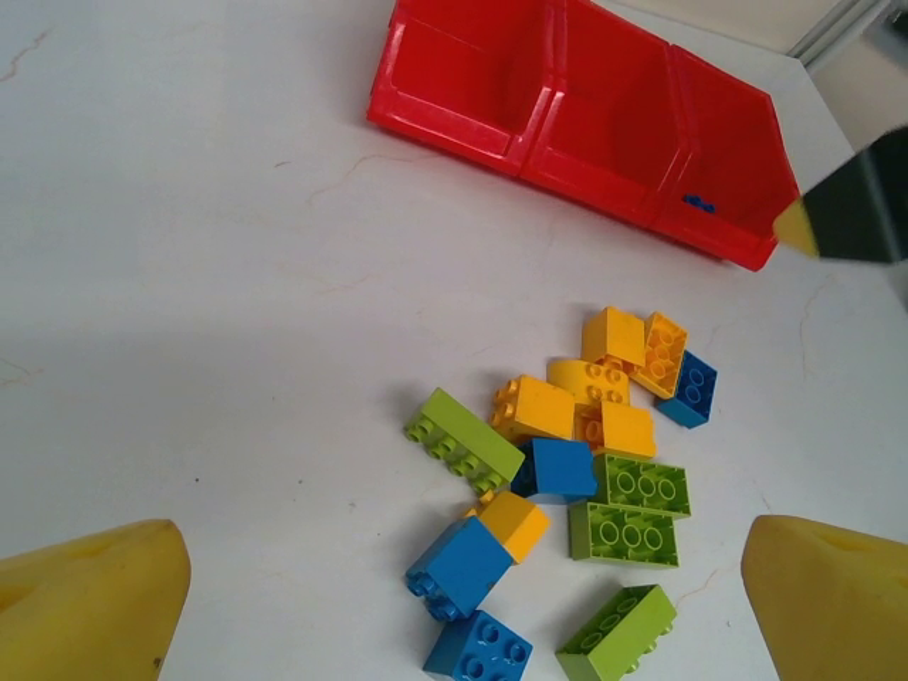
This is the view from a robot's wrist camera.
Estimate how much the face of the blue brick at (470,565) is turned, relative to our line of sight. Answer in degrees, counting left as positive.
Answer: -23
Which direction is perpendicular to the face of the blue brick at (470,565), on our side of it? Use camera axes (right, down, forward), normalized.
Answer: (0.36, -0.43, -0.83)
